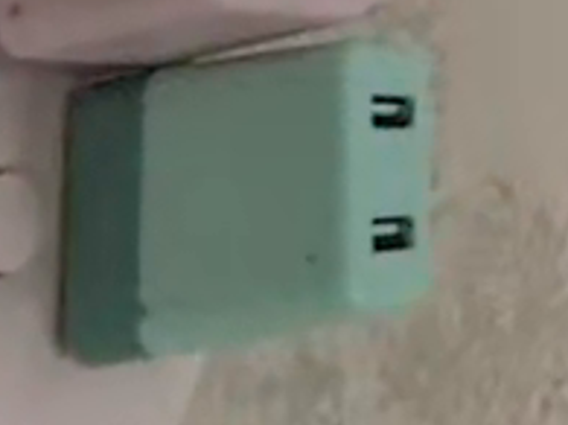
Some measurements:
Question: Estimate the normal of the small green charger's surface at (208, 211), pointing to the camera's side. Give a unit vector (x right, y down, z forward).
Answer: x=-0.52, y=0.01, z=-0.85

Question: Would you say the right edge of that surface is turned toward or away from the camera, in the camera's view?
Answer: Toward the camera.

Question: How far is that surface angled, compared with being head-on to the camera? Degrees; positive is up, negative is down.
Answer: -1

